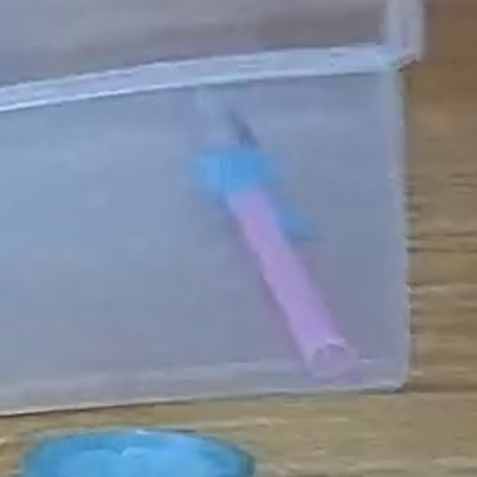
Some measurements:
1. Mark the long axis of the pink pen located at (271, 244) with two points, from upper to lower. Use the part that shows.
(206, 109) and (336, 381)
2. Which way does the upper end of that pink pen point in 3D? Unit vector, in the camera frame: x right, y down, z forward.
(-0.39, -0.80, -0.47)
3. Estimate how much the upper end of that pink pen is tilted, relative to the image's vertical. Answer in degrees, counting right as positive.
-25
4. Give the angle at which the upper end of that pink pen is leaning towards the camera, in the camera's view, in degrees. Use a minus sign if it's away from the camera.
29
